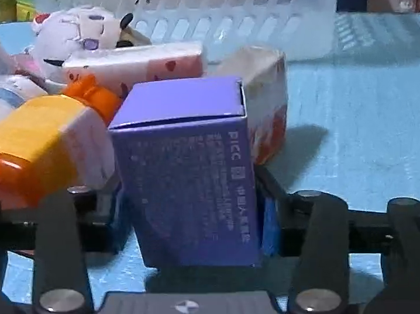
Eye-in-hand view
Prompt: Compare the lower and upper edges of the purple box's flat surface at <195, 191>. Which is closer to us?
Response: Upper

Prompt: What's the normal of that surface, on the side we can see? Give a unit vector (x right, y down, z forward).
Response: (-0.07, 0.38, -0.92)

